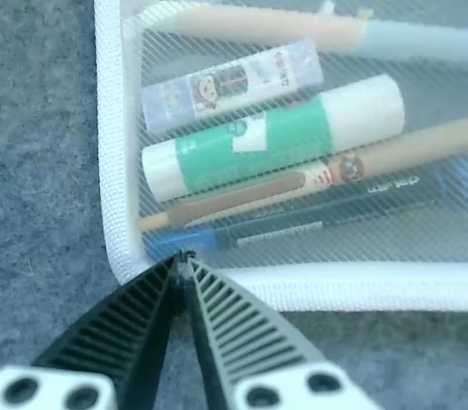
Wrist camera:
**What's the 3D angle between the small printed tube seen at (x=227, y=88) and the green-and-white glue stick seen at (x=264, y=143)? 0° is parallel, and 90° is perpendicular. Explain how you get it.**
Ends: left (x=141, y=114); right (x=319, y=58)
Axis, right to left (right, down, forward): [-0.97, 0.25, 0.08]
Other ends: right (x=402, y=101); left (x=146, y=178)
Other axis, left to right: [0.96, -0.27, -0.06]
Result: 2 degrees

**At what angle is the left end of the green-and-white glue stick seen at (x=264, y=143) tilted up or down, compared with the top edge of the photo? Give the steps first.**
Ends: left (x=146, y=178); right (x=402, y=101)
Result: Down by 17 degrees

